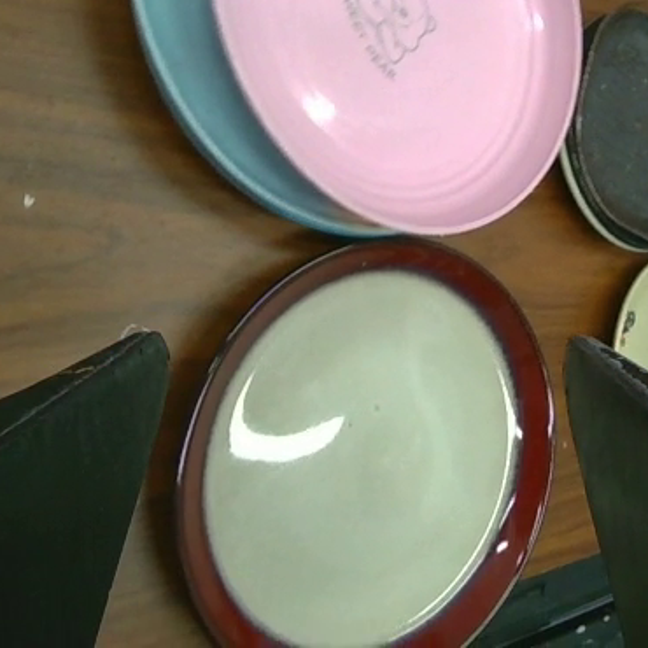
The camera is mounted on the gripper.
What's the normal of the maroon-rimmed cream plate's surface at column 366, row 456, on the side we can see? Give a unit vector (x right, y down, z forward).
(0.48, 0.06, -0.87)
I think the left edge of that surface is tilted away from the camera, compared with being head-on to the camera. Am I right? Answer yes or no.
No
